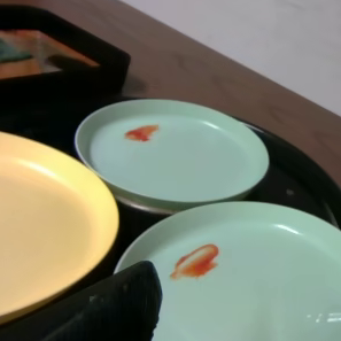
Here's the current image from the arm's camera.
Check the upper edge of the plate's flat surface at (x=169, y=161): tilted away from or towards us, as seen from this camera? away
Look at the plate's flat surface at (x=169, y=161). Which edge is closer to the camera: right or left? the left edge
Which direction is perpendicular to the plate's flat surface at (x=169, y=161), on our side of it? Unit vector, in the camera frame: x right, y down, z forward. x=0.12, y=-0.79, z=-0.61
